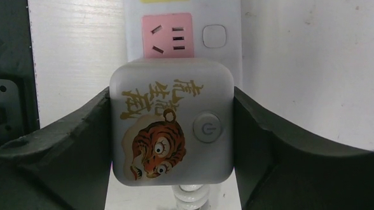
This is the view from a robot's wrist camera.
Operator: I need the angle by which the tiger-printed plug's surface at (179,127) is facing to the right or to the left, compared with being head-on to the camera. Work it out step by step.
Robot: Normal (right, down, forward): (0.11, 0.23, -0.97)
Result: To the right by 5 degrees.
